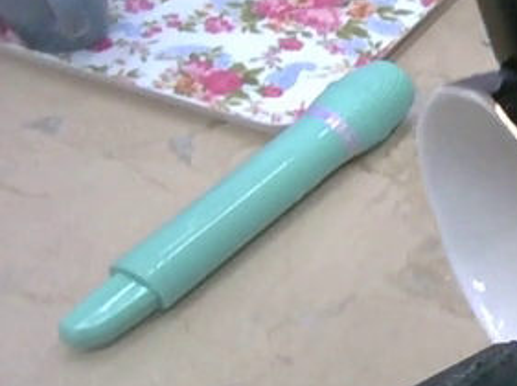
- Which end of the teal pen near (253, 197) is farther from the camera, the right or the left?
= the right end
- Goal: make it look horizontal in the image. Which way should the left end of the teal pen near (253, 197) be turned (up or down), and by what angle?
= turn it 39° up
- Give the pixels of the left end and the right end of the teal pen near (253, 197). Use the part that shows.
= (70, 345) and (404, 73)
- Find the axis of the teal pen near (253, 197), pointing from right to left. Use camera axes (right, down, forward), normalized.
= (-0.65, 0.64, -0.41)
